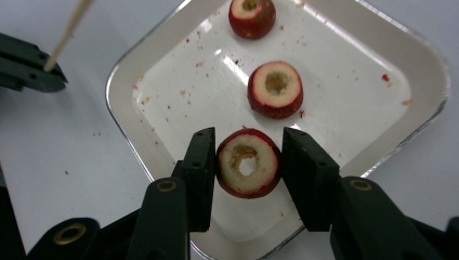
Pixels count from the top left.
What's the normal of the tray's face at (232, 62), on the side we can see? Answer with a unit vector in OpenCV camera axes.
(-0.26, -0.26, -0.93)

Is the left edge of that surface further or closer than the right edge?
Further.

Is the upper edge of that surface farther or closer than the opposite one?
Farther.

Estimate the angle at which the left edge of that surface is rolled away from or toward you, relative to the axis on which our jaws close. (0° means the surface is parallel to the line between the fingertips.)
15 degrees away.

